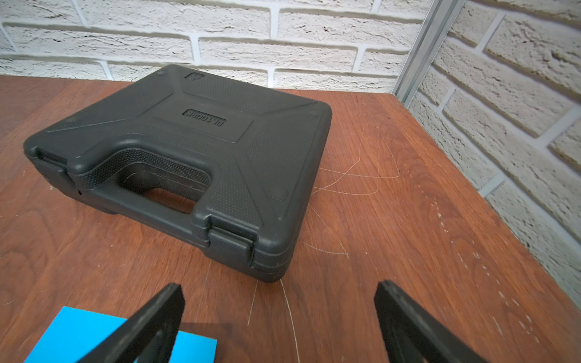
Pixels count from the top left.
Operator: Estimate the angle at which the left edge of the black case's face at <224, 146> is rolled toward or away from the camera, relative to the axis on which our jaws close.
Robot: toward by 4 degrees
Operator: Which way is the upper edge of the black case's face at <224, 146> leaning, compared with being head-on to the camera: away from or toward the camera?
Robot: away
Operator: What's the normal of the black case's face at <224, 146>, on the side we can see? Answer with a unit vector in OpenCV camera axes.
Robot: [0.10, -0.67, -0.73]
